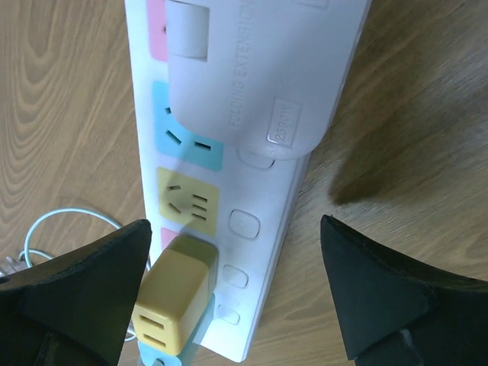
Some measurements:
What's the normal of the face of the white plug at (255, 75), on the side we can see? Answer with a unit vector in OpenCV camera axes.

x=-0.39, y=0.50, z=-0.77

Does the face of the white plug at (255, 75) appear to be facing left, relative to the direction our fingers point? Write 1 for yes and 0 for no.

1

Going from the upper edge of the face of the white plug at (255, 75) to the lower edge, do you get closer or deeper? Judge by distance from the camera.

Deeper

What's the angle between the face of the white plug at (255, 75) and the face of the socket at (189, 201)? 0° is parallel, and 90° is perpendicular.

1°

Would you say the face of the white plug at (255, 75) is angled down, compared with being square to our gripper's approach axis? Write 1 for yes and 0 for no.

0

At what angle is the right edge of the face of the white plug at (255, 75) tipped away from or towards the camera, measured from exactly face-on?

Towards the camera by 21°

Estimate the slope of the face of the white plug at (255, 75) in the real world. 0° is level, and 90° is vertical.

2°

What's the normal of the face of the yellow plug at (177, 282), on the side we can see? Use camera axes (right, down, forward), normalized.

x=0.15, y=-0.69, z=-0.71

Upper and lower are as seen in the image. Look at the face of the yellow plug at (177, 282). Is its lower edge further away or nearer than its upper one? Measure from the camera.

Nearer

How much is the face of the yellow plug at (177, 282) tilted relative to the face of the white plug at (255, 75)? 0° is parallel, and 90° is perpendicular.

81°

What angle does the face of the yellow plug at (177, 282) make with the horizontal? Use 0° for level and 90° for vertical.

83°

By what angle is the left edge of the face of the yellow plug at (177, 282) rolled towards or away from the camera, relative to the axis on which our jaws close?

Towards the camera by 9°

